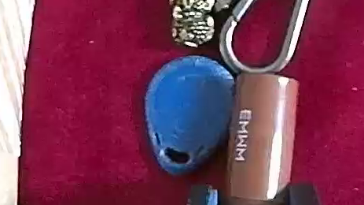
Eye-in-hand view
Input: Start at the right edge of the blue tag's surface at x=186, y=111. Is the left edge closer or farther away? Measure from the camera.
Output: farther away
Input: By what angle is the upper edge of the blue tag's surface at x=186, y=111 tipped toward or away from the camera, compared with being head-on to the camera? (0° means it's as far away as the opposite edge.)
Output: away from the camera by 6°
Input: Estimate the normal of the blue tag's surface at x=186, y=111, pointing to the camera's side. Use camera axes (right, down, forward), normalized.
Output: x=-0.24, y=-0.12, z=-0.96
